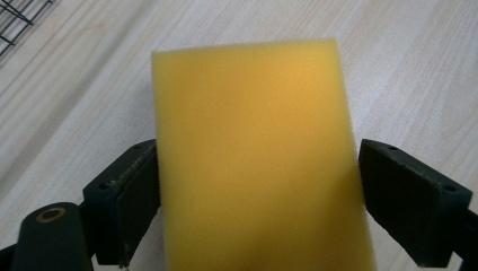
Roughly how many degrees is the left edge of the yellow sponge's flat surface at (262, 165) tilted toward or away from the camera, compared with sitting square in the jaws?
3 degrees toward
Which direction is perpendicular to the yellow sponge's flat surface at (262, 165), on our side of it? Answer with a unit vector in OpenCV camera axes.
(0.05, -0.13, -0.99)
